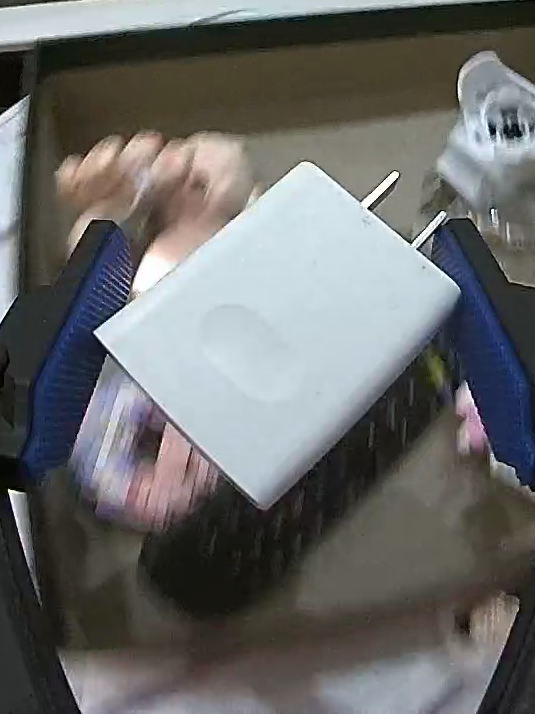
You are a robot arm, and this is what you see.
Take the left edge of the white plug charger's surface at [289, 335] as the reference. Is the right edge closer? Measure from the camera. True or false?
False
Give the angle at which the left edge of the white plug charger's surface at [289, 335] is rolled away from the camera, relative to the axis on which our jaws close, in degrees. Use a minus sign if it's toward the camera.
-7
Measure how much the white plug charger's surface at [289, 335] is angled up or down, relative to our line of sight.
Up by 12 degrees
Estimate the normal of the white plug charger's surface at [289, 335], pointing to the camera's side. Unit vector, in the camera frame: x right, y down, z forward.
x=0.13, y=-0.17, z=-0.98
